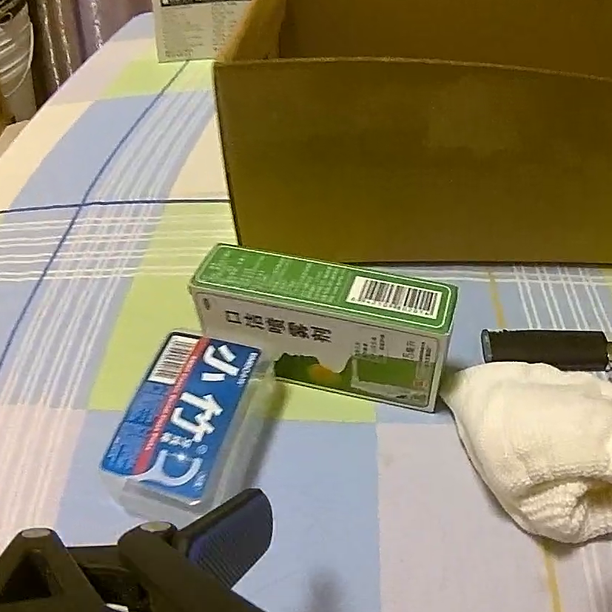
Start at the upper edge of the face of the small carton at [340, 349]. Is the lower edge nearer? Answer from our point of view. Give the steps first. Normal (right, down, forward): [-0.32, 0.68, -0.66]
Result: No
